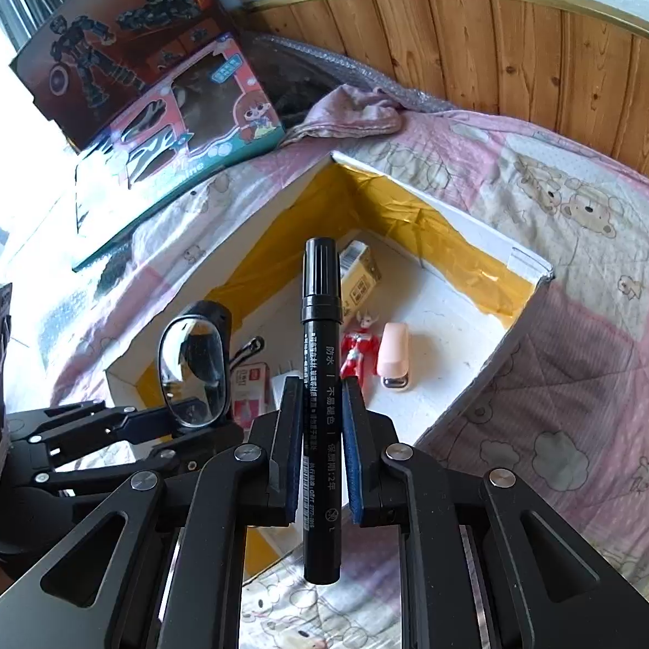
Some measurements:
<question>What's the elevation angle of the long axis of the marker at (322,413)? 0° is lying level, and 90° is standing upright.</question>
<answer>9 degrees</answer>
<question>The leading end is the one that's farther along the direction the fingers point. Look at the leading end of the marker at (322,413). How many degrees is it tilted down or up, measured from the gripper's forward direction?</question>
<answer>55 degrees up</answer>
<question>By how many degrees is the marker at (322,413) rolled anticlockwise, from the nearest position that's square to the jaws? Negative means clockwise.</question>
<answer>0</answer>
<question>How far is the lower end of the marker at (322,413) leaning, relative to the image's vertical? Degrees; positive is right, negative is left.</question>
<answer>0</answer>
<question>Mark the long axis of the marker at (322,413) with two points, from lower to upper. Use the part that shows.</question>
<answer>(322,585) and (321,237)</answer>
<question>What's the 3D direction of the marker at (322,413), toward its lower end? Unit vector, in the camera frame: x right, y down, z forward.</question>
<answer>x=0.01, y=0.96, z=-0.27</answer>
